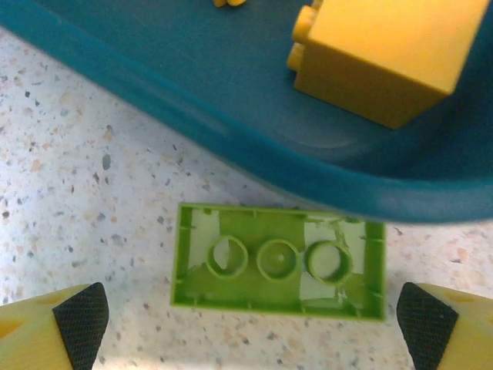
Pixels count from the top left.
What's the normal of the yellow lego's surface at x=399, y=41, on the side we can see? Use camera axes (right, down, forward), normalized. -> (-0.06, -0.09, -0.99)
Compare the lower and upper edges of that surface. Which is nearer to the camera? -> lower
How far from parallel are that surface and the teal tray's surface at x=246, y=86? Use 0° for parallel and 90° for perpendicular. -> 2 deg
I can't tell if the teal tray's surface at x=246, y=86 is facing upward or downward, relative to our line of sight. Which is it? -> up
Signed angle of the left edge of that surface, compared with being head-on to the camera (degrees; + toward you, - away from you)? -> -3
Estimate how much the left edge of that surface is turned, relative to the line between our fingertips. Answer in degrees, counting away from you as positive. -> 2
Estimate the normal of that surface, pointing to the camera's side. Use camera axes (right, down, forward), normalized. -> (-0.05, -0.13, -0.99)
